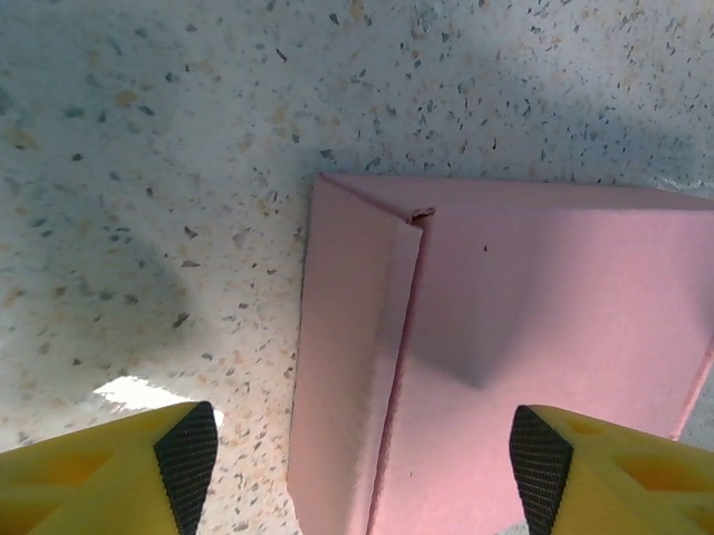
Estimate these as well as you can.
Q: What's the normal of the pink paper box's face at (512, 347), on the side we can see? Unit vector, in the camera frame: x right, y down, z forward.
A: (0.48, 0.33, -0.82)
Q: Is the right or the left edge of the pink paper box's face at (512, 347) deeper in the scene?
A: The right edge.
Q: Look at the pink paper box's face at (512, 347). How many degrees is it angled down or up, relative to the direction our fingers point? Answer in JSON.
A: {"direction": "up", "degrees": 5}
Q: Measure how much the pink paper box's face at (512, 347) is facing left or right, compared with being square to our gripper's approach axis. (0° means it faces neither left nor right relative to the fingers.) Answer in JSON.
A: {"direction": "right", "degrees": 30}
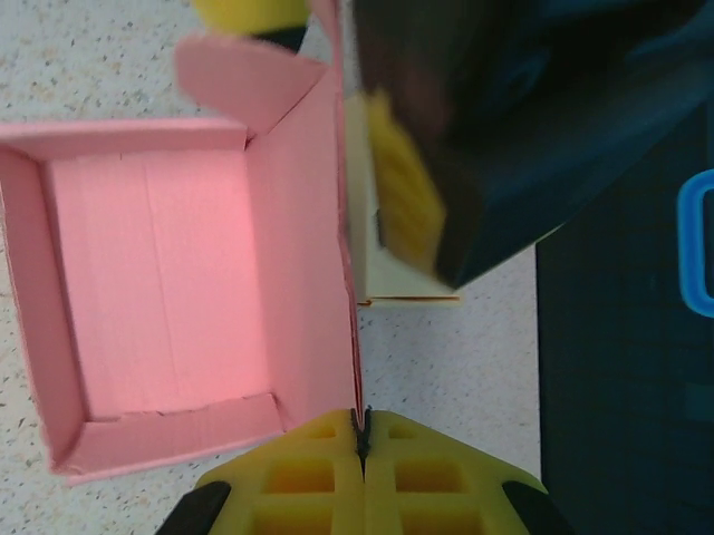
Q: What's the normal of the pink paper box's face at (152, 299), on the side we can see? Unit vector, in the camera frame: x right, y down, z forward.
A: (0.37, 0.02, -0.93)
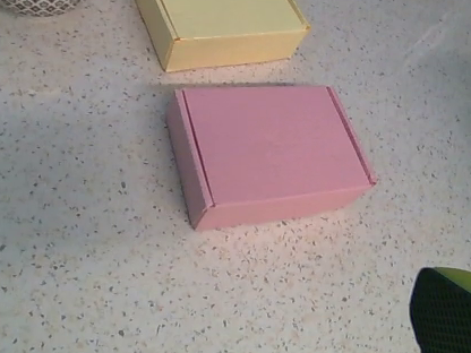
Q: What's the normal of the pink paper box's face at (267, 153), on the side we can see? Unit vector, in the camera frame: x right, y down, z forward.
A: (0.36, -0.42, -0.83)
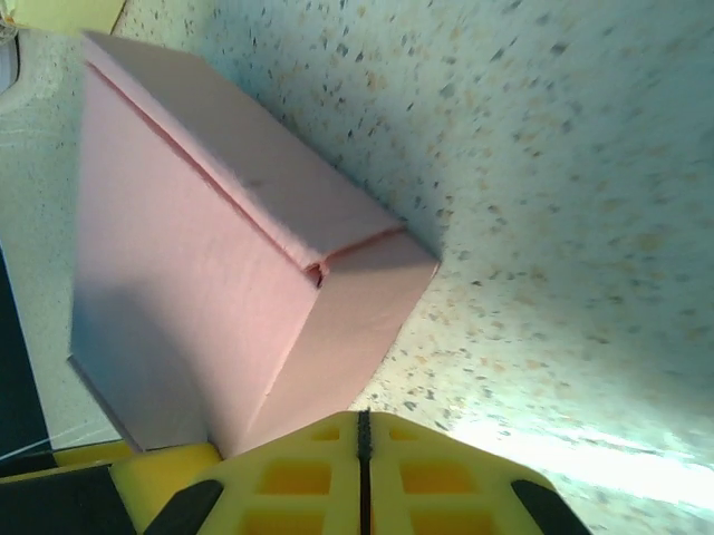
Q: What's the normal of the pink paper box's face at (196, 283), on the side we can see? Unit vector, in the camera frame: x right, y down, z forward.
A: (-0.59, 0.27, -0.76)
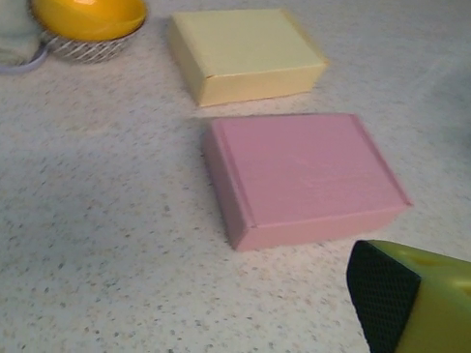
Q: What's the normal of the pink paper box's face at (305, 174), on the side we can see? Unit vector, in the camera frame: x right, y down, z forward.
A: (0.32, -0.49, -0.81)
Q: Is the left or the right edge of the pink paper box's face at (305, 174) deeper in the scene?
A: The right edge.
